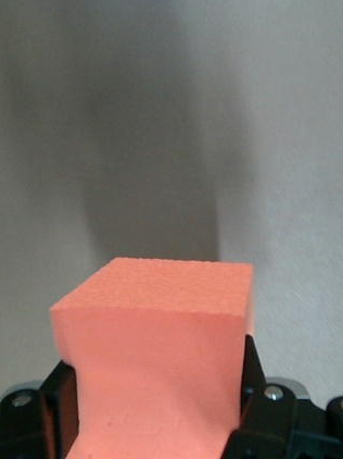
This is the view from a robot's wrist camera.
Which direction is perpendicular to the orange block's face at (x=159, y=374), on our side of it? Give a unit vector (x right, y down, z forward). (-0.12, 0.12, -0.99)
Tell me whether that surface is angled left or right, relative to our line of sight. Left
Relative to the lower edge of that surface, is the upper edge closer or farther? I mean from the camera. Closer
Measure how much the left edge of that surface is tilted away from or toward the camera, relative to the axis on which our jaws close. Away by 5°
